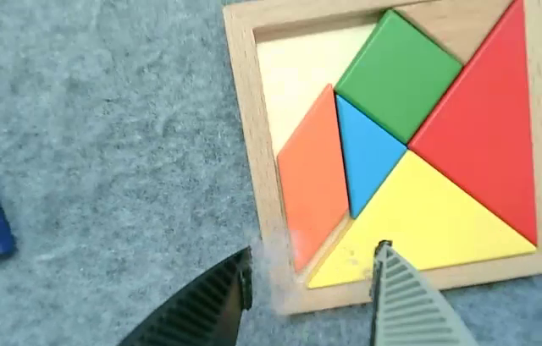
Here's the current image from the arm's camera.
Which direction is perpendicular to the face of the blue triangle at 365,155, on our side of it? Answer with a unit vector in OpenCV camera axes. x=0.00, y=0.07, z=-1.00
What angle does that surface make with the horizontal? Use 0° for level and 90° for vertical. 1 degree.
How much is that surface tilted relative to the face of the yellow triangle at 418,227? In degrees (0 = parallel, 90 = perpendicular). 1 degree.
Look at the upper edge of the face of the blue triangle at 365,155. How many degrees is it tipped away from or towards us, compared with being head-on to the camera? 2 degrees towards.
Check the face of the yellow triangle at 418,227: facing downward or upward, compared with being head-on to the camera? Down.
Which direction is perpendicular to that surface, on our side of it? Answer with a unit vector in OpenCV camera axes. x=0.02, y=0.08, z=-1.00
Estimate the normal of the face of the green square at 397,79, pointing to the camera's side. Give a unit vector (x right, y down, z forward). x=0.01, y=0.06, z=-1.00
